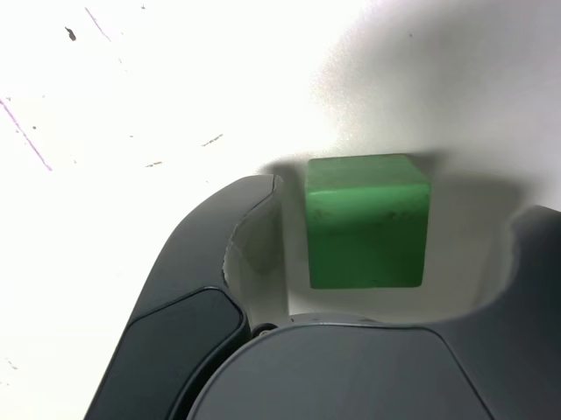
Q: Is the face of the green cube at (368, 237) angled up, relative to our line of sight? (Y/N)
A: N
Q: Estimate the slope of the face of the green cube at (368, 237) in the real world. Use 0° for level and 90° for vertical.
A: 2°
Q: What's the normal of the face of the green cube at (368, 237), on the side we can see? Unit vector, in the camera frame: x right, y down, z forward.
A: [-0.12, 0.36, -0.92]
